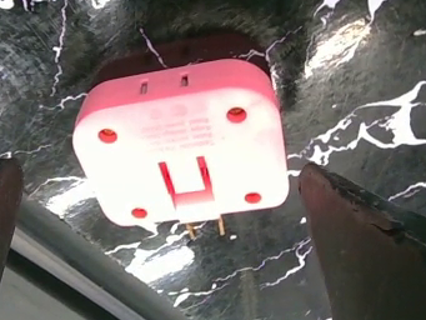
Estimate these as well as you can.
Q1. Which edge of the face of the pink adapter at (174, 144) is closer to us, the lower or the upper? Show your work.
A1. Normal (right, down, forward): [0.01, 0.69, -0.72]
Result: Upper.

